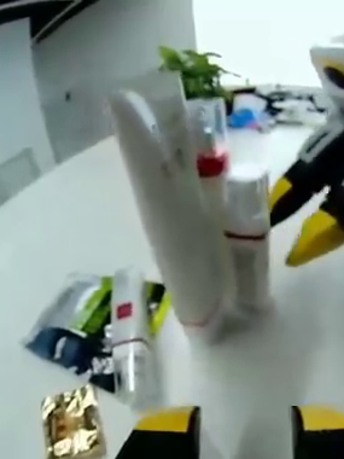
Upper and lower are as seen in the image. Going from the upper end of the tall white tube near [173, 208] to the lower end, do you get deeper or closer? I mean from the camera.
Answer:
Deeper.
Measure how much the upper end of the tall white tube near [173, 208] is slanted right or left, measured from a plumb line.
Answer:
2 deg left.
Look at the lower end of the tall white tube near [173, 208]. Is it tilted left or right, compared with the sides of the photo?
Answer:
Right.
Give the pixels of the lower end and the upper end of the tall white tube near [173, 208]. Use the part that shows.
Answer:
[213, 340] and [142, 78]
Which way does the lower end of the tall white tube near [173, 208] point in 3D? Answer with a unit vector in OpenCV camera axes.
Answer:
(0.26, 0.83, 0.49)
